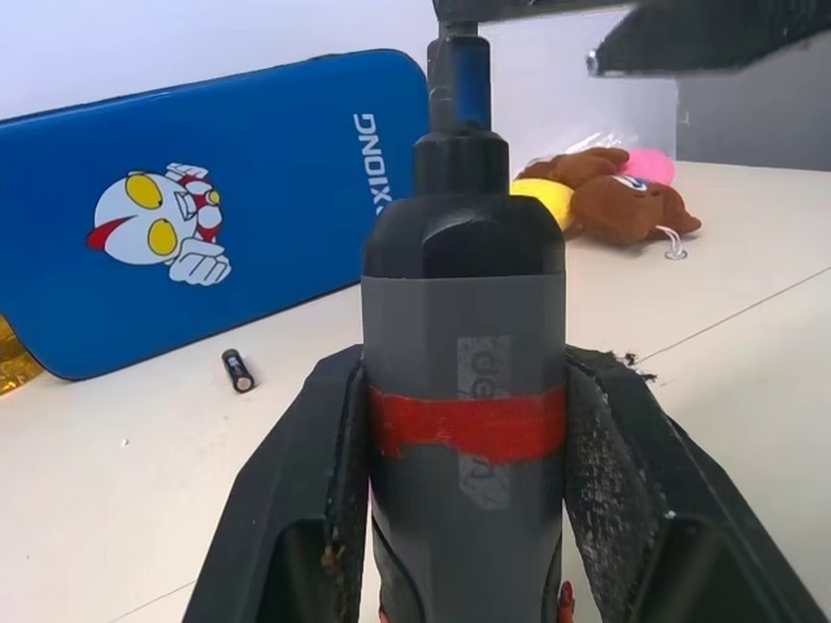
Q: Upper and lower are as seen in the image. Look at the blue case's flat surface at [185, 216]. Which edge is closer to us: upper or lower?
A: Upper
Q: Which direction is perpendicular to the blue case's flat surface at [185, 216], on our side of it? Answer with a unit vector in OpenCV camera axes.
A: x=0.46, y=0.32, z=-0.83
